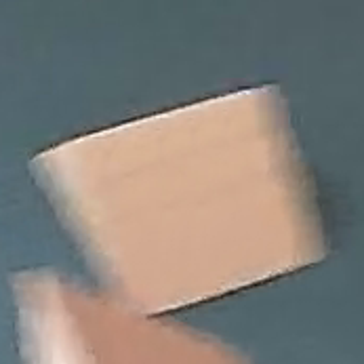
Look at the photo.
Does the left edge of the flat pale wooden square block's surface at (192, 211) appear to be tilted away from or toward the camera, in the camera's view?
Toward
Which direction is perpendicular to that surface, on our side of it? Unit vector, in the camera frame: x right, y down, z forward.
[0.25, -0.04, -0.97]
